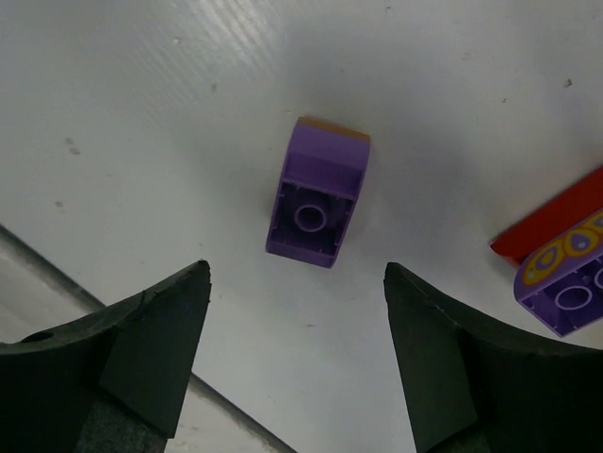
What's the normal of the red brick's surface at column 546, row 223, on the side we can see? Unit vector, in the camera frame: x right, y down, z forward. [-0.79, -0.54, -0.30]
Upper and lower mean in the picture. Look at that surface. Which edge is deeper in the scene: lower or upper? The upper edge
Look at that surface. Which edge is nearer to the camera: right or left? The right edge
